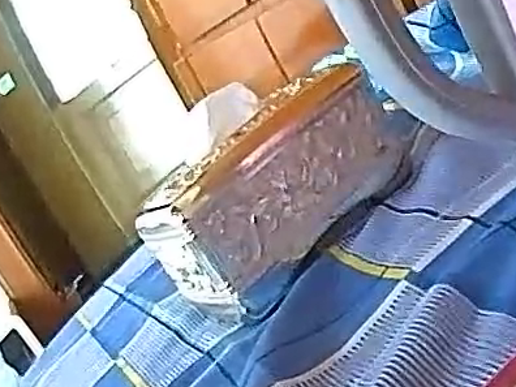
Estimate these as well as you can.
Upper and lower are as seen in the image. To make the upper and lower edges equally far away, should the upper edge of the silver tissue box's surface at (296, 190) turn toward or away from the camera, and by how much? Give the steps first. Normal (right, down, forward): x=0.37, y=-0.07, z=-0.93
Result: turn it 4 degrees toward the camera
